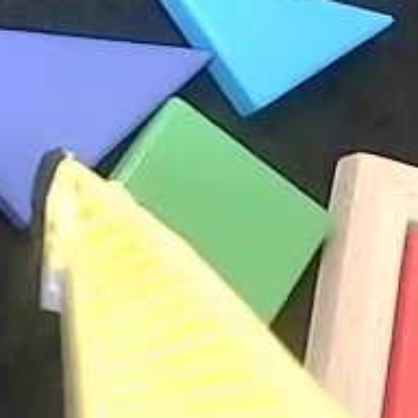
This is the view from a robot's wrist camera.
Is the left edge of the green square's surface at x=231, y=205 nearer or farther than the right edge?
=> Nearer
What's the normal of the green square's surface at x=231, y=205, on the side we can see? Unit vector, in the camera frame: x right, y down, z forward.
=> (0.42, -0.12, -0.90)
